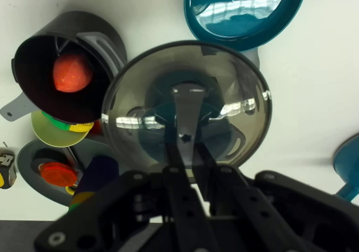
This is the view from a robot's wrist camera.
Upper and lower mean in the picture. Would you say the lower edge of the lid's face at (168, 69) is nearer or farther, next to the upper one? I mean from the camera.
Farther
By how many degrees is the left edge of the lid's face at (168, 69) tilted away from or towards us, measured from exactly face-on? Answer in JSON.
{"direction": "towards", "degrees": 3}
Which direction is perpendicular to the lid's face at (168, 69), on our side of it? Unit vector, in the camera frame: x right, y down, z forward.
[0.08, 0.36, -0.93]
